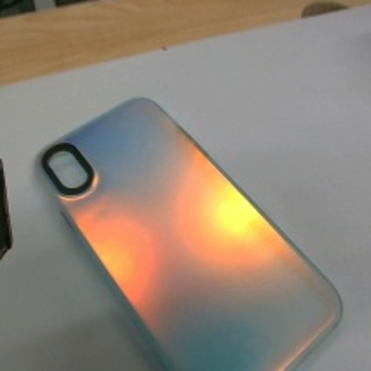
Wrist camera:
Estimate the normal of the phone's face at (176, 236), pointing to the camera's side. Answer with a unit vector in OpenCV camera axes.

[0.09, -0.44, -0.89]

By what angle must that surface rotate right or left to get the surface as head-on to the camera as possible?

Turn it left by 4°.

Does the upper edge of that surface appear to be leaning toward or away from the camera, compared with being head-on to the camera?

Away.

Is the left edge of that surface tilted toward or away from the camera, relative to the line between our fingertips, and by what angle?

Toward by 2°.

